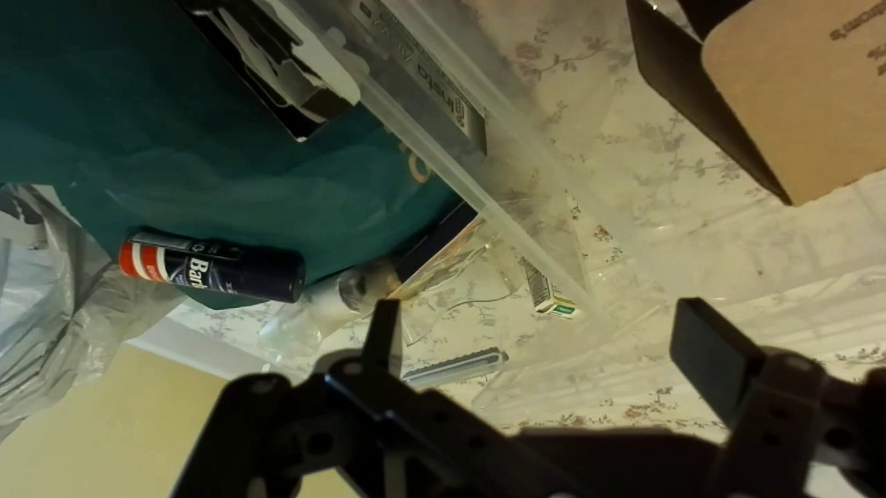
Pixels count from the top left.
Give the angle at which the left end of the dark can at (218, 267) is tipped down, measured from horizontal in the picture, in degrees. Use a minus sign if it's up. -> -10
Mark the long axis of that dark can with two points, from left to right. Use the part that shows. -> (120, 249) and (304, 282)
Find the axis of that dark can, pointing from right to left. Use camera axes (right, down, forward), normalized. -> [-0.98, -0.18, -0.09]
